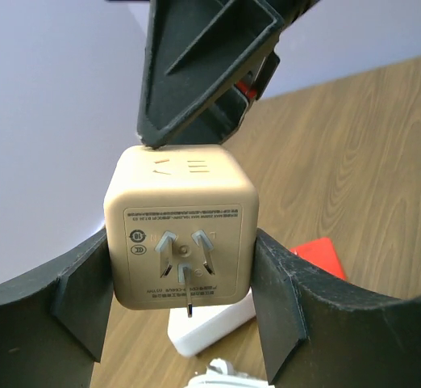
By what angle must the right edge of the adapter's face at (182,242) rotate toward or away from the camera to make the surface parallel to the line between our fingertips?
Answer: turn it toward the camera by 6 degrees
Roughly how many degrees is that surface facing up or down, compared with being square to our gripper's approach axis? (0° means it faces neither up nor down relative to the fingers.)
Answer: up by 30 degrees
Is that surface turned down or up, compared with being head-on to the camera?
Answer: down
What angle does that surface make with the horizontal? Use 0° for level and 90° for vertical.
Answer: 81 degrees
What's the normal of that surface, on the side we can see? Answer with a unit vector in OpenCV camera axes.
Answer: x=0.14, y=0.34, z=-0.93
